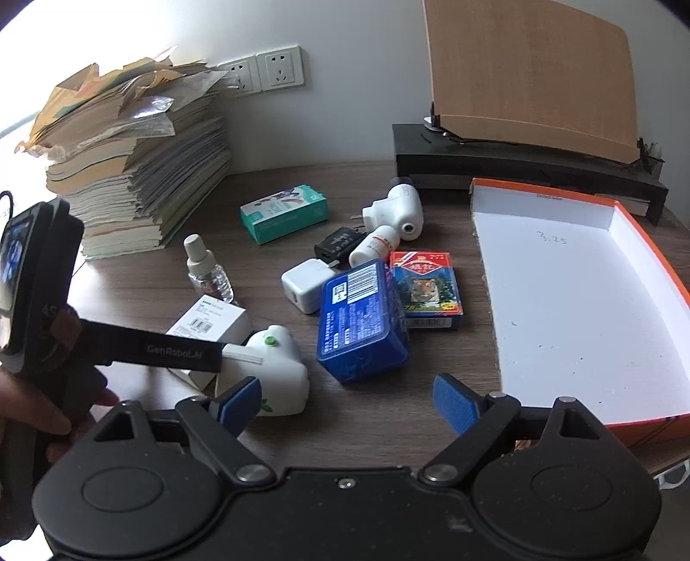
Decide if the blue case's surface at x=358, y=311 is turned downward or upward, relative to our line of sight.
Upward

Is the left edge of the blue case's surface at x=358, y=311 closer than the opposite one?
No

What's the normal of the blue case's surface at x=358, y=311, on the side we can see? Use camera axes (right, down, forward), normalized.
x=-0.50, y=-0.67, z=-0.54

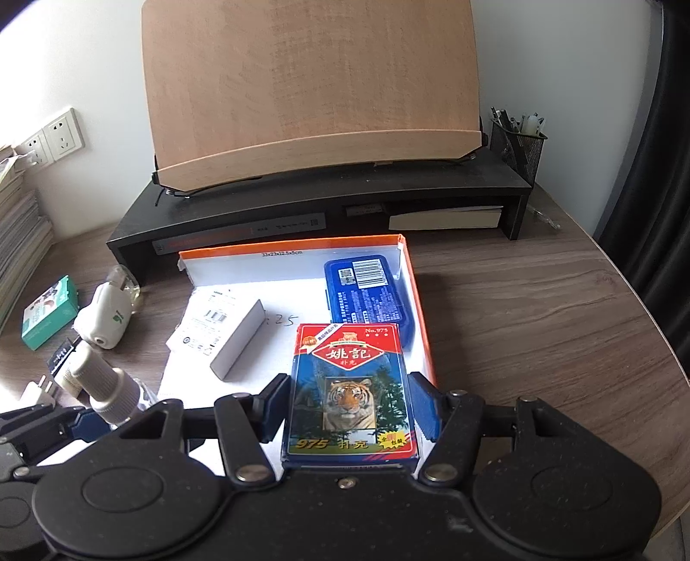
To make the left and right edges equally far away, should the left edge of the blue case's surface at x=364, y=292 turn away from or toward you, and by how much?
Turn it 3 deg toward me

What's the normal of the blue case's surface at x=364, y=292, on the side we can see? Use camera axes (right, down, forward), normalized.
x=-0.08, y=-0.72, z=-0.69

